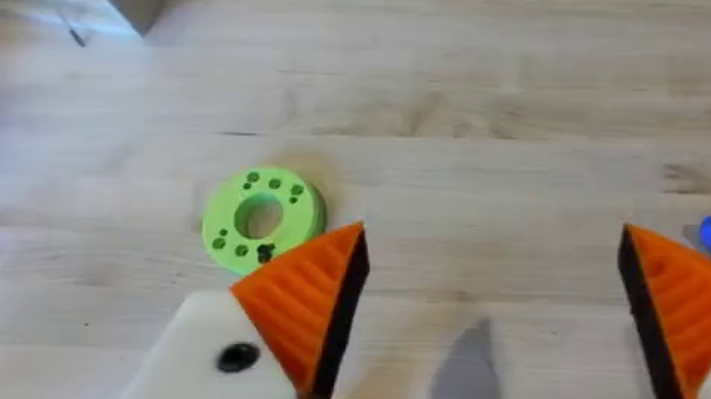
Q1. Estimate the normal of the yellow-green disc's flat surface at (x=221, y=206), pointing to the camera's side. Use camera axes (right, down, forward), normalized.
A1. x=-0.25, y=-0.40, z=-0.88

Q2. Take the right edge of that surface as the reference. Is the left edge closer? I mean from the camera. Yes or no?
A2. No

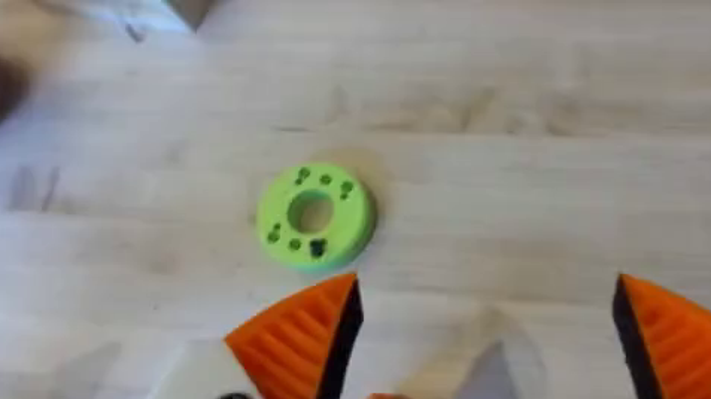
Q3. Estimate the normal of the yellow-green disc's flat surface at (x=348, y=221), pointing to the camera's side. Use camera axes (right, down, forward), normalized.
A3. x=-0.33, y=-0.39, z=-0.86

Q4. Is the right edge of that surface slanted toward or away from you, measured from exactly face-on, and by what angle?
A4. Toward by 21 deg

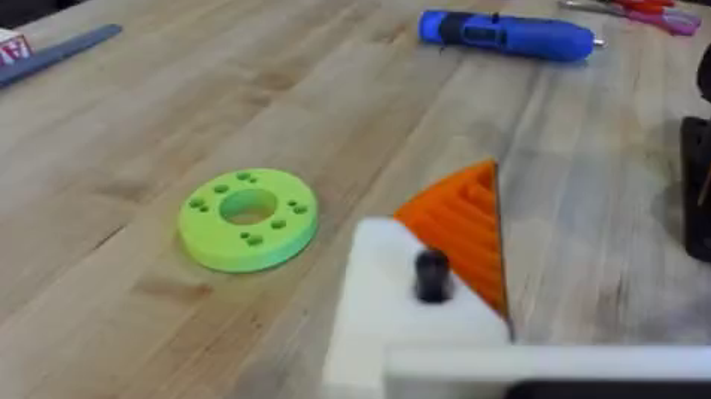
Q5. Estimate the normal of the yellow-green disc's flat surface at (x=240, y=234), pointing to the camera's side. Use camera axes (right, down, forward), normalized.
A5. x=-0.04, y=-0.74, z=-0.67

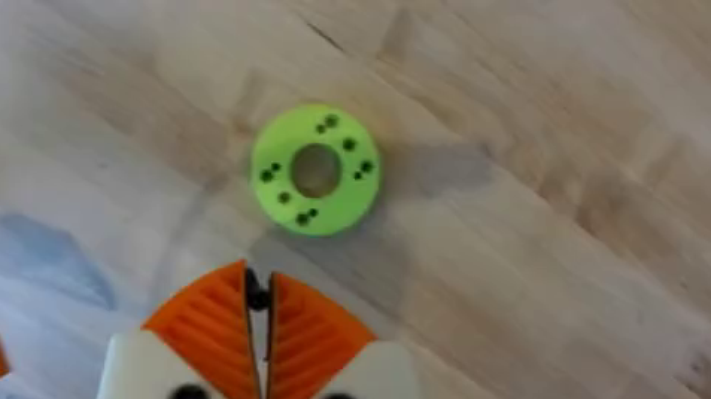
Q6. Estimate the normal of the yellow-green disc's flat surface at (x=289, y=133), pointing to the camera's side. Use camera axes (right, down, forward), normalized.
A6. x=0.17, y=0.07, z=-0.98

